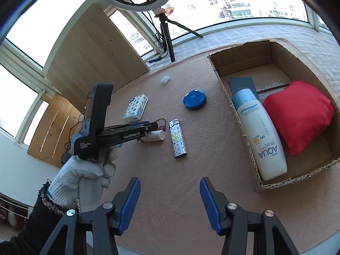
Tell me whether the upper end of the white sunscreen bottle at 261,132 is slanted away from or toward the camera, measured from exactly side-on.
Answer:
Away
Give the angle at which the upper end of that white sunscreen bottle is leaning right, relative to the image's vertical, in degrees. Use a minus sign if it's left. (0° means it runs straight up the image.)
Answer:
-22
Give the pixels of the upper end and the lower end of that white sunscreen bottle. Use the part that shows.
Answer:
240,90 and 275,177
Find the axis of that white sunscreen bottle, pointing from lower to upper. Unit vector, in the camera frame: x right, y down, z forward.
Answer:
[-0.07, -0.83, 0.56]
